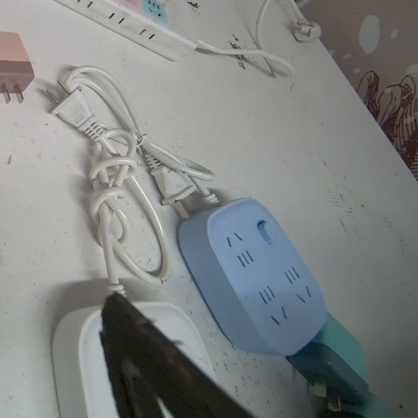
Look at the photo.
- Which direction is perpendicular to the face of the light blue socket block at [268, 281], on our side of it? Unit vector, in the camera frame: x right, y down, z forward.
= (0.78, -0.32, -0.54)
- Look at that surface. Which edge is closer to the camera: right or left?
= The left edge
